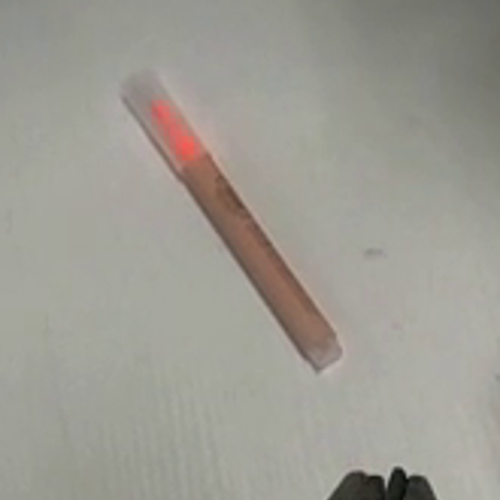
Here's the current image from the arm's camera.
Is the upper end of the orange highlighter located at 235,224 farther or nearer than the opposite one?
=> Farther
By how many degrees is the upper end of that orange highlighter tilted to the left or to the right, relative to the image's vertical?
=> To the left by 34 deg
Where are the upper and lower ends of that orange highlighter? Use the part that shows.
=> 133,75 and 332,365
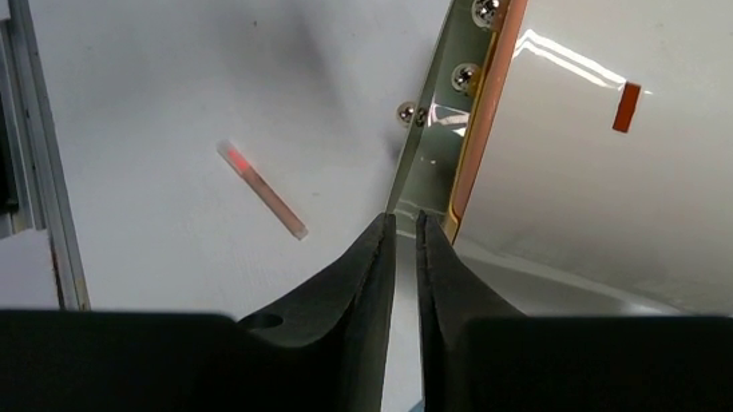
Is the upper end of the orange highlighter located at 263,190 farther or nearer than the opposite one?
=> Farther
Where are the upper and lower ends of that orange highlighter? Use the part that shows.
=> 220,142 and 305,236
